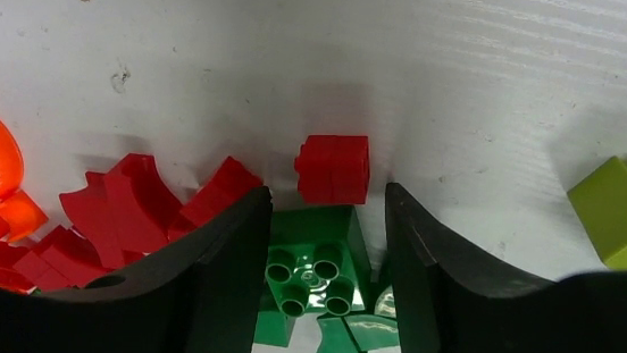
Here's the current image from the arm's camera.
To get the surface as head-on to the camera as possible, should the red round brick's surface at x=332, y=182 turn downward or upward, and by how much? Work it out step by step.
Normal (right, down, forward): [-0.21, 0.53, -0.82]
Result: turn it 33° up
